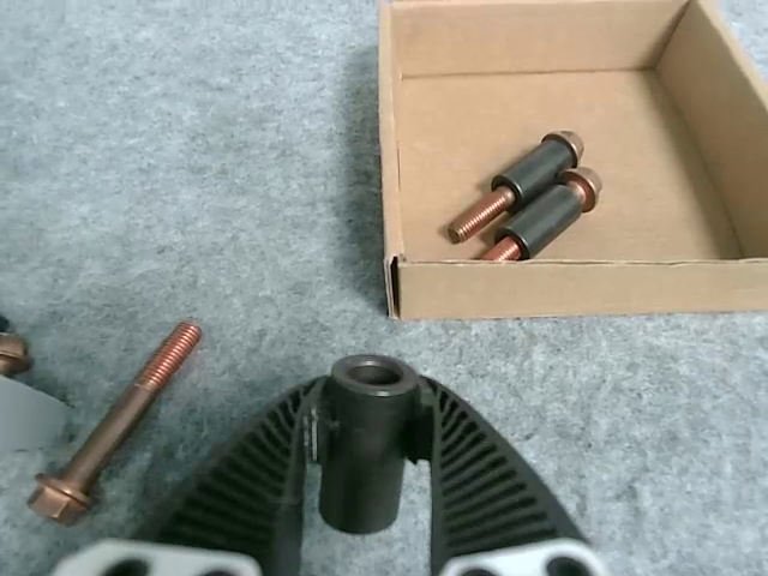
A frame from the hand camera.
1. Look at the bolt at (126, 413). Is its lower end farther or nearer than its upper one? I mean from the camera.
nearer
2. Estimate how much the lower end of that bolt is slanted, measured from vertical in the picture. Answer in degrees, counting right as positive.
-37
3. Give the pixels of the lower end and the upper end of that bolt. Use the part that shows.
(47, 517) and (194, 324)
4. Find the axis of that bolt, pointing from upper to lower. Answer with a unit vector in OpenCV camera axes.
x=-0.38, y=0.72, z=-0.58
